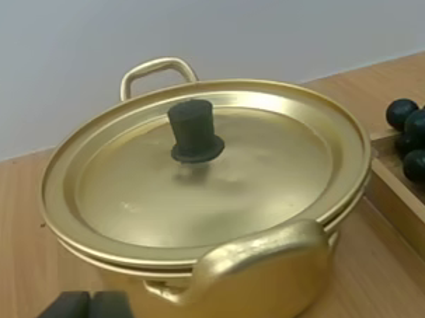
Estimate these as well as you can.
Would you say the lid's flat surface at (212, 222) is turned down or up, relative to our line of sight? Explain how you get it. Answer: Normal (right, down, forward): (-0.15, -0.83, -0.54)
Result: up
